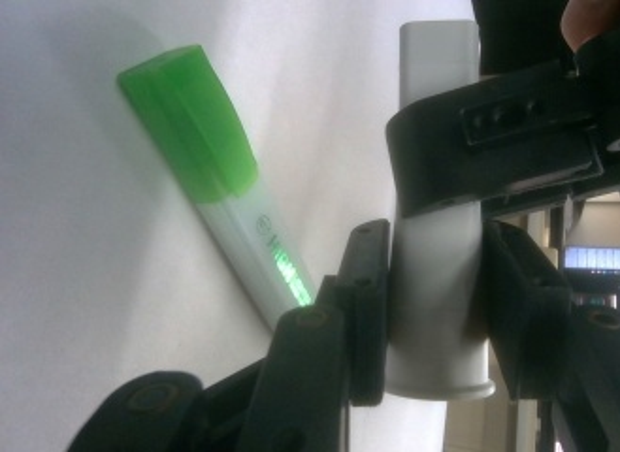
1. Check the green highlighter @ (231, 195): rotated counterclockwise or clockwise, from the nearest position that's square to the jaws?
counterclockwise
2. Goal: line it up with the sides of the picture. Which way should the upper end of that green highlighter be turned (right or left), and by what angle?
turn it right by 27°
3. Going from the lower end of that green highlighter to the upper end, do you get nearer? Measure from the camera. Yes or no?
yes
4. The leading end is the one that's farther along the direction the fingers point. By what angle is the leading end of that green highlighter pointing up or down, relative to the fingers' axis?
down by 71°
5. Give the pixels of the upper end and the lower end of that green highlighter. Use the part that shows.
(159, 54) and (293, 316)
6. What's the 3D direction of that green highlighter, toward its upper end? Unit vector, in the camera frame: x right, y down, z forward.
(-0.30, -0.78, -0.54)
